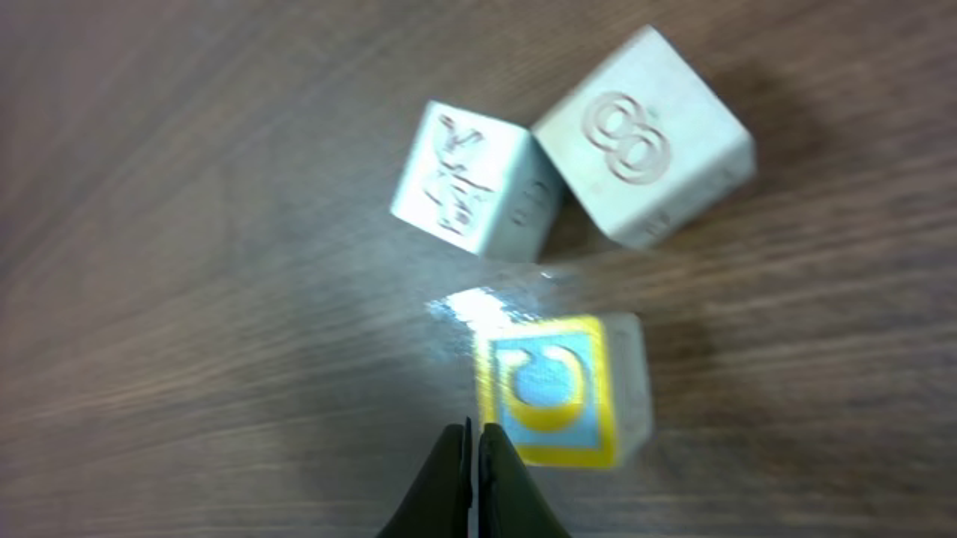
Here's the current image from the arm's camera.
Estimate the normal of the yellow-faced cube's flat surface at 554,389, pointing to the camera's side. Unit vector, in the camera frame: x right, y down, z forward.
x=-0.54, y=-0.10, z=-0.83
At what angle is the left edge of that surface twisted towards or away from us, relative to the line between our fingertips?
Away from us by 33°.
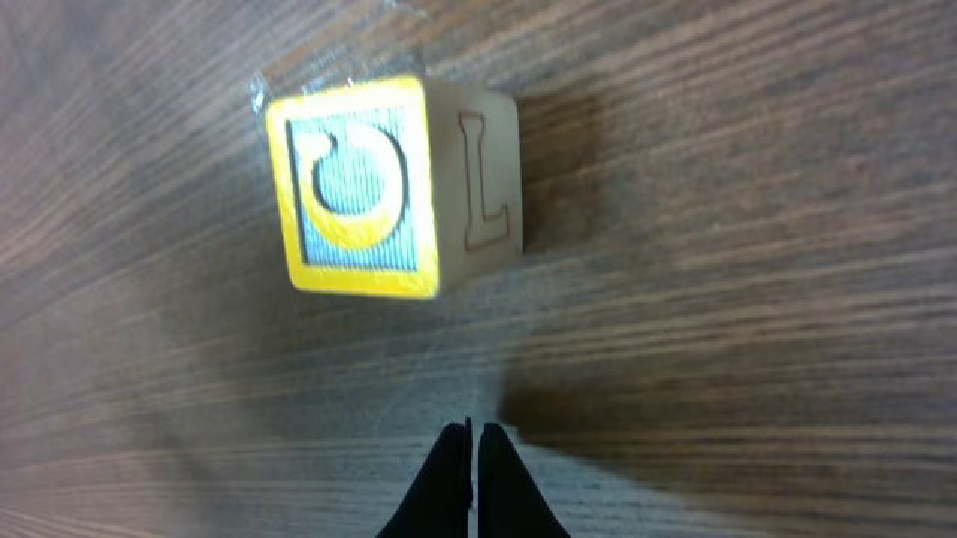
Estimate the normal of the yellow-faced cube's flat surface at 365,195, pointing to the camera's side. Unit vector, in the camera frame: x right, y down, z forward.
x=-0.46, y=0.22, z=-0.86
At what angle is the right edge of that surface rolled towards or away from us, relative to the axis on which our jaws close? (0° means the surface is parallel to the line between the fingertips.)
Towards us by 27°.
